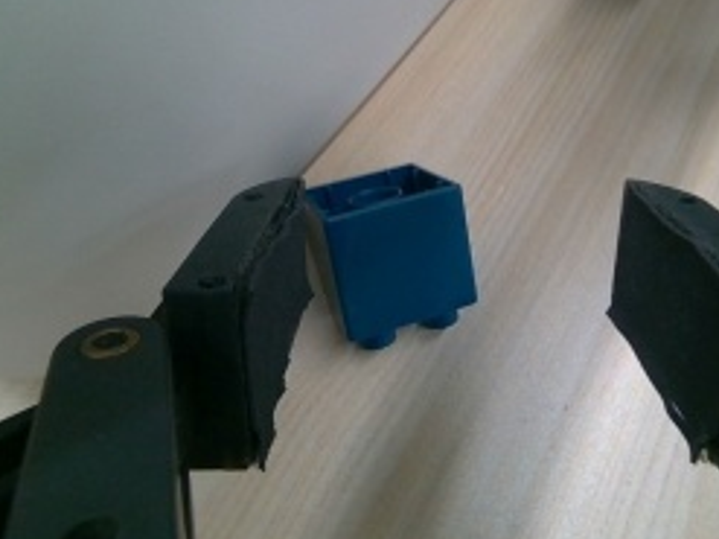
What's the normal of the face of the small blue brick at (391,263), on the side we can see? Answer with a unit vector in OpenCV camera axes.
[0.17, 0.33, -0.93]

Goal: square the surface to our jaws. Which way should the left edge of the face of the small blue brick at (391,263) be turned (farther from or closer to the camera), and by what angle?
turn it farther from the camera by 14°

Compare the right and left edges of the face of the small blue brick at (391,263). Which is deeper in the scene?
right

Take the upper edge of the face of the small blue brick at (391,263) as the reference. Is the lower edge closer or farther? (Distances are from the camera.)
farther

